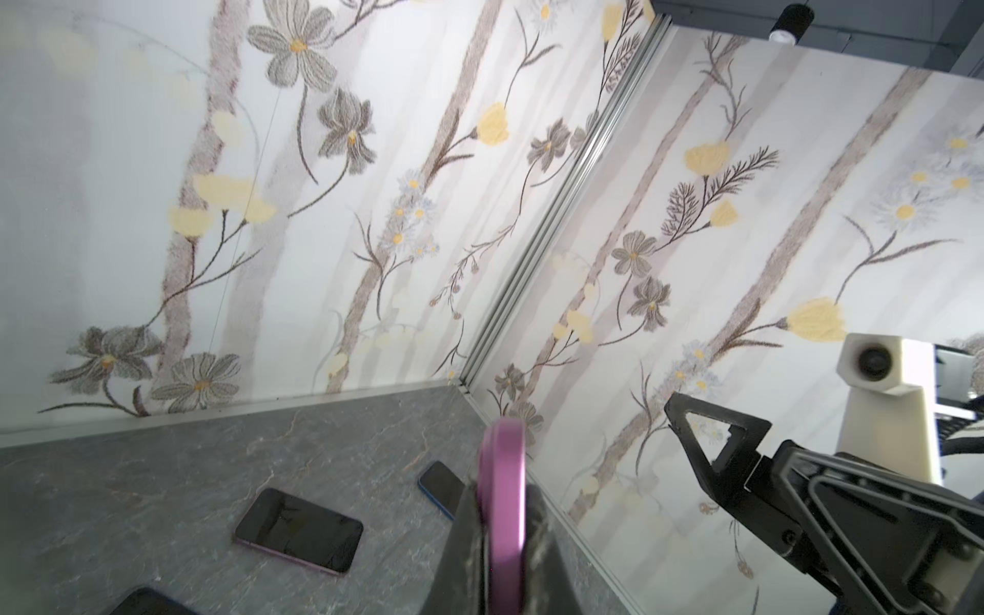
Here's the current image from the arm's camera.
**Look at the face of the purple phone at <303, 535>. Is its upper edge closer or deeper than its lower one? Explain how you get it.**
Normal (right, down, forward): x=0.50, y=-0.81, z=-0.32
Result: deeper

